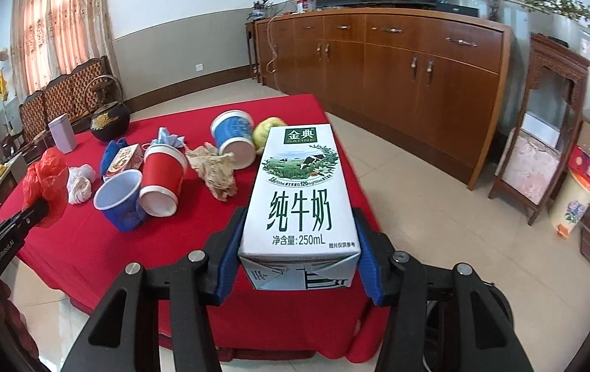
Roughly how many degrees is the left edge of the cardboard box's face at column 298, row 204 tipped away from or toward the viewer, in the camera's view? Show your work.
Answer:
Normal (right, down, forward): x=-0.06, y=-0.74, z=-0.67
Result: 4 deg away
